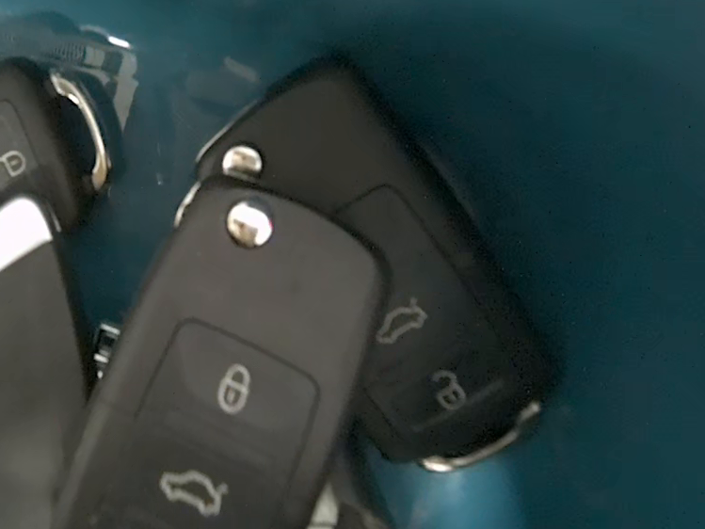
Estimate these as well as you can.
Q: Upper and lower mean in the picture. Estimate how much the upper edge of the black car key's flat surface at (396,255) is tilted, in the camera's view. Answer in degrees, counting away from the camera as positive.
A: -15
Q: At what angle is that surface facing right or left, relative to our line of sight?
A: Right by 16 degrees.
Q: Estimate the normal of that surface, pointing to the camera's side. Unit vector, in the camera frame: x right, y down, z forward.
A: (0.21, 0.26, -0.94)
